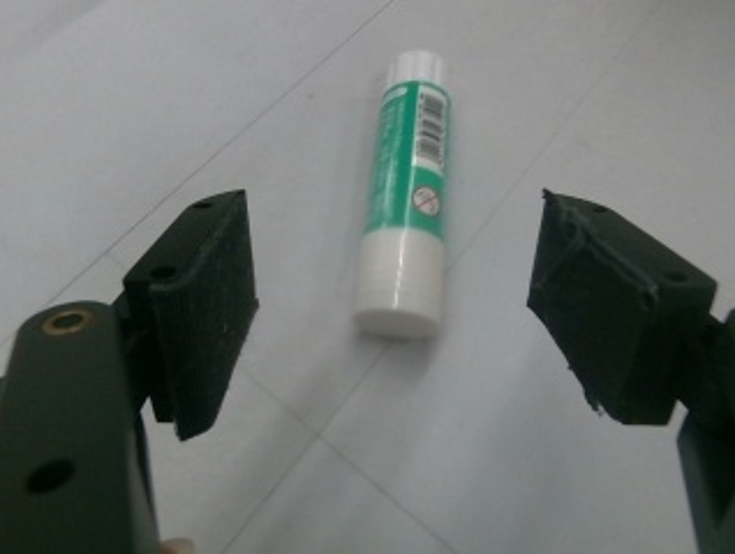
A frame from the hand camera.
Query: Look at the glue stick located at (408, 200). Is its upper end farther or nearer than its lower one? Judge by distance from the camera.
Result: Farther
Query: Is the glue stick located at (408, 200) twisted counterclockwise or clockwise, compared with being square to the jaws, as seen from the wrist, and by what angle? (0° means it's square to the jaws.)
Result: Clockwise by 8°
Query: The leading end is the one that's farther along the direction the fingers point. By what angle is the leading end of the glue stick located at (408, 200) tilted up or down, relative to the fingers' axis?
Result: Up by 51°
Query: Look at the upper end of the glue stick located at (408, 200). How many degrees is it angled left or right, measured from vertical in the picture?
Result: Right by 5°
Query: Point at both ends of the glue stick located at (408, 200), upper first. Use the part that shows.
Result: (420, 51) and (396, 338)
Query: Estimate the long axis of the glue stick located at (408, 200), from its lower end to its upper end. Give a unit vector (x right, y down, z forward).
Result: [0.10, -0.93, 0.36]
